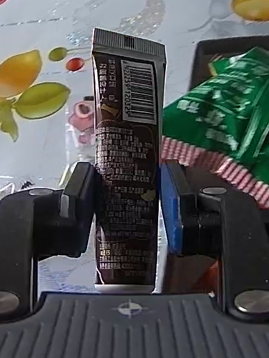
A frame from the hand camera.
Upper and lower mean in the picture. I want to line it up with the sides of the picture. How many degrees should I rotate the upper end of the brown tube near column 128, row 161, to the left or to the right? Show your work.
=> Ends: upper column 128, row 29; lower column 128, row 293
Result: 0 deg
